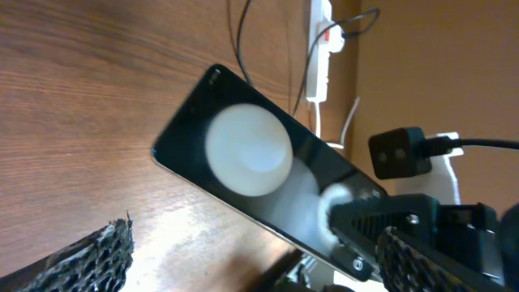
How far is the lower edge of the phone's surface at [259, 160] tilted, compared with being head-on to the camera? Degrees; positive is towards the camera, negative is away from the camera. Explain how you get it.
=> Normal (right, down, forward): (0.44, -0.21, -0.88)
Result: 10
